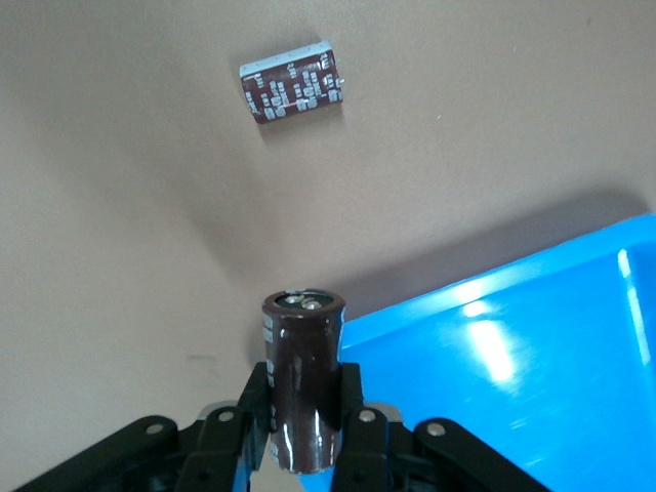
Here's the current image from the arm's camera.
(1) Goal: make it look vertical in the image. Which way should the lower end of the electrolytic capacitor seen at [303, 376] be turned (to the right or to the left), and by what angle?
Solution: Turn it left by 2 deg
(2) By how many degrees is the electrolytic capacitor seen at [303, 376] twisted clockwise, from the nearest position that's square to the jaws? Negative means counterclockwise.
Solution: -1
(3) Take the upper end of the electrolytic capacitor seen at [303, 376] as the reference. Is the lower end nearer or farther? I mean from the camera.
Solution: Farther
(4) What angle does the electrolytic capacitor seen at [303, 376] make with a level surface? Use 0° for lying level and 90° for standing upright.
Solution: 8 deg
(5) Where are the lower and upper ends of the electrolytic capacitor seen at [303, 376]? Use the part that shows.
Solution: [308, 473] and [300, 289]
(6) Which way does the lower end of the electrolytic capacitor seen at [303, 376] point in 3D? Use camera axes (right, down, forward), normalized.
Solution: (0.03, 0.99, 0.13)
